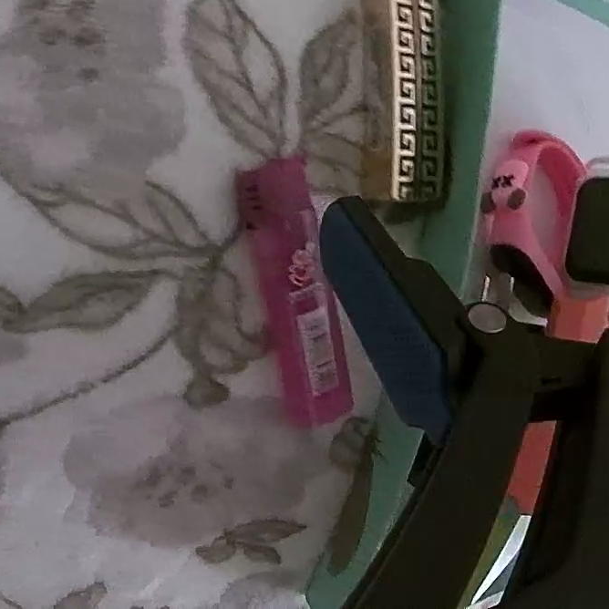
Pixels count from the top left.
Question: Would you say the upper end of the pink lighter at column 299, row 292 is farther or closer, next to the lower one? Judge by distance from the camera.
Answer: Closer

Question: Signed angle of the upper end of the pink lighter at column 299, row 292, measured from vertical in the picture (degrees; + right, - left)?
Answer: -12

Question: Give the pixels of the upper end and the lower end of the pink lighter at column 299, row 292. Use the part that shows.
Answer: column 268, row 160 and column 323, row 424

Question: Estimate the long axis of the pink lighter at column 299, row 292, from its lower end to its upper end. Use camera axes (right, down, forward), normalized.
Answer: x=-0.21, y=-0.91, z=-0.35

